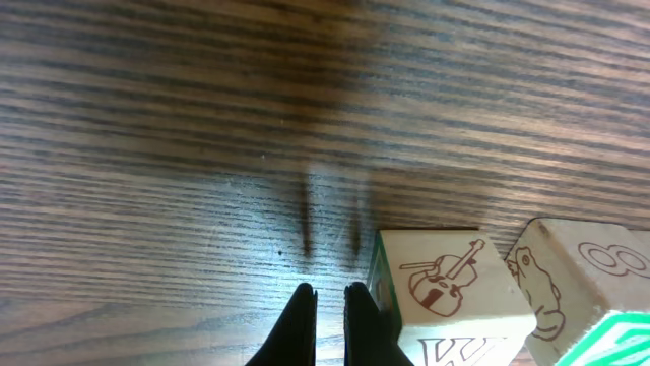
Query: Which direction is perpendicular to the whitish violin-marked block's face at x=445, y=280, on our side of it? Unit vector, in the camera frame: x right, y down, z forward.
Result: (0.01, -0.82, -0.58)
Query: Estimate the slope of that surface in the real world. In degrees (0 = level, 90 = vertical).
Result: 90°
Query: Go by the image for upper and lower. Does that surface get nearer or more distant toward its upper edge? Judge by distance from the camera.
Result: more distant
